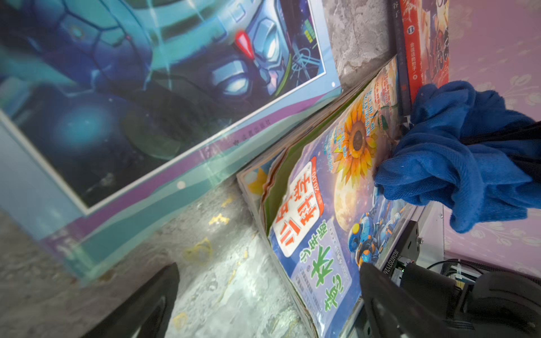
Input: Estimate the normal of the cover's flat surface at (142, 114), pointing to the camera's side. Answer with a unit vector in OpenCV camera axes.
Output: [0.62, 0.15, -0.77]
